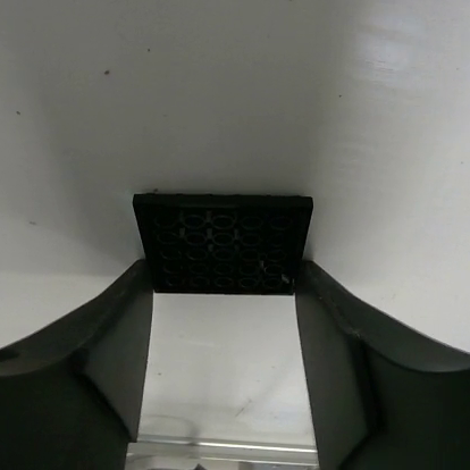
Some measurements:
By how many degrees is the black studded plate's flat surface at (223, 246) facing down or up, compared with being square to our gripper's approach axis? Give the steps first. Normal (right, down, forward): x=-0.02, y=0.79, z=-0.61
Fingers: x=-0.01, y=-0.80, z=0.60
Result: Up by 1 degree.
